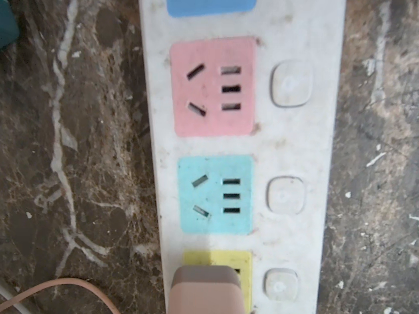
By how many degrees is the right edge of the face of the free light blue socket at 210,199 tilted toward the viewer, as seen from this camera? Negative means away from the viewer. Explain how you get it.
Normal (right, down, forward): [-0.10, 0.12, -0.99]
Result: 6
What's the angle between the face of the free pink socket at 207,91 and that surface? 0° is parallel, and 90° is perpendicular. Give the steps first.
Normal (right, down, forward): [-0.09, 0.12, -0.99]
Other normal: [-0.10, 0.12, -0.99]
Result: 1 degree
